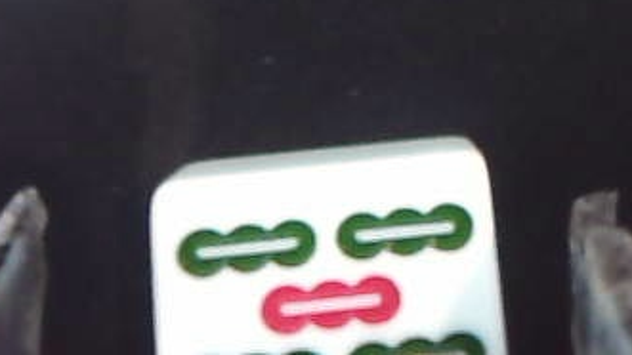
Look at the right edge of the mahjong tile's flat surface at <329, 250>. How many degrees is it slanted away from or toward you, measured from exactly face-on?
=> 2° toward
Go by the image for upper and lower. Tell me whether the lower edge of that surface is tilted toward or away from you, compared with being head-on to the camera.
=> away
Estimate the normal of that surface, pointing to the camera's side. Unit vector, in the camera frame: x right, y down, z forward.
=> [-0.05, 0.18, -0.98]
